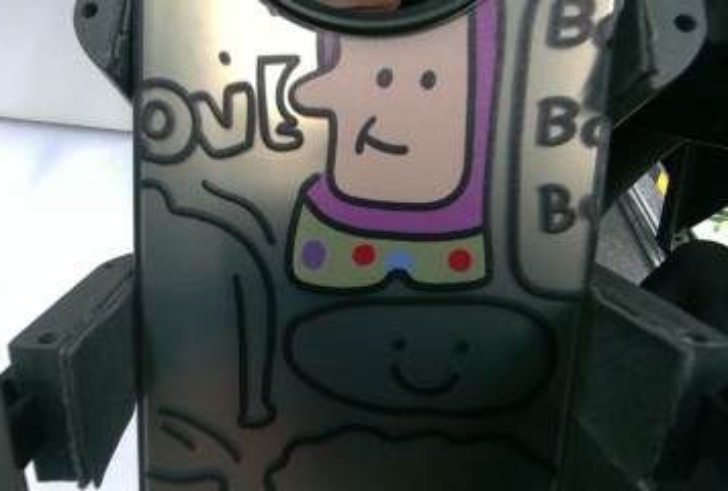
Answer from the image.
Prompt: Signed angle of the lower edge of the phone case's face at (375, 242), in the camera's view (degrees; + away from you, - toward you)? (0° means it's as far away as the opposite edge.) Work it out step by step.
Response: Normal (right, down, forward): x=0.09, y=0.13, z=-0.99
Result: 7

